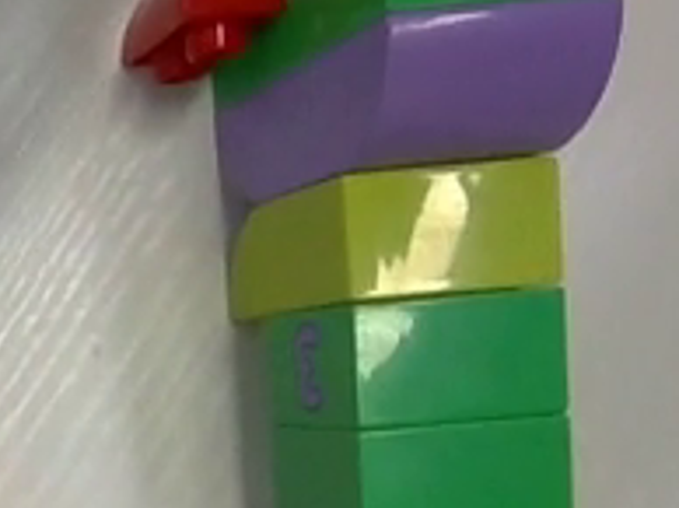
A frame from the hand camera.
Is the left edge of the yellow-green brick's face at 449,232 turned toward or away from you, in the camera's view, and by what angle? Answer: 27° toward
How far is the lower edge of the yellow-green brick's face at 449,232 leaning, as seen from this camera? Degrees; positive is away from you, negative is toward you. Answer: -5
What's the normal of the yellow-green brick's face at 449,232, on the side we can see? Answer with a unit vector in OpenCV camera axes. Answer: x=0.39, y=-0.07, z=-0.92
